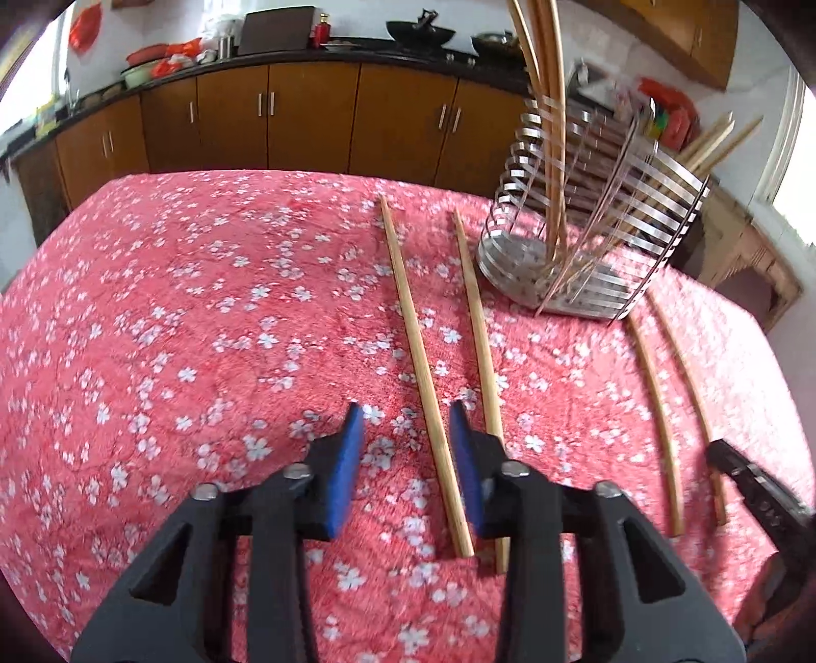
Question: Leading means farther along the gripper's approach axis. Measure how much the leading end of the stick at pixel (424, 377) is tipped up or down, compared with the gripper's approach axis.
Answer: up by 37 deg

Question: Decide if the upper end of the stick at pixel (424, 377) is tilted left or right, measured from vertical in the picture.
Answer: left

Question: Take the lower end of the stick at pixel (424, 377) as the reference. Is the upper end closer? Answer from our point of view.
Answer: no

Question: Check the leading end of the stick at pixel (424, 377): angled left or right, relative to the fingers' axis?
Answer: left

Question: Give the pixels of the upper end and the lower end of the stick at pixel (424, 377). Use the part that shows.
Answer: (381, 194) and (464, 558)

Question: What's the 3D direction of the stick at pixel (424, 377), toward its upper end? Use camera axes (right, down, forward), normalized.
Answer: (-0.17, -0.78, 0.60)

